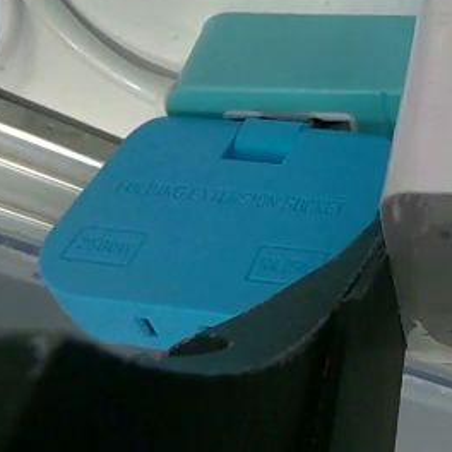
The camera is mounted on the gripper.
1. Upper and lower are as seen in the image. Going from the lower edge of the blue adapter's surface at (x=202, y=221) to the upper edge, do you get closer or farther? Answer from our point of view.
farther
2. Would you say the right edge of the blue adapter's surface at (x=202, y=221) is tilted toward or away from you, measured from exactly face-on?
toward me
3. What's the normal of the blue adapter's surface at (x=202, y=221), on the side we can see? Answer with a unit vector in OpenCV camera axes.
(-0.28, -0.55, -0.79)
